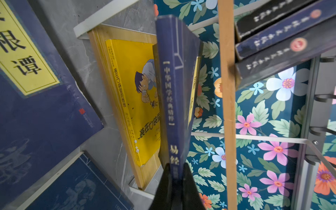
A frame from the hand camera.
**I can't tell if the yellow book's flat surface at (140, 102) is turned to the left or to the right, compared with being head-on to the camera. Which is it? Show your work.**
Normal (right, down, forward): [0.85, 0.01, -0.52]
Result: To the right

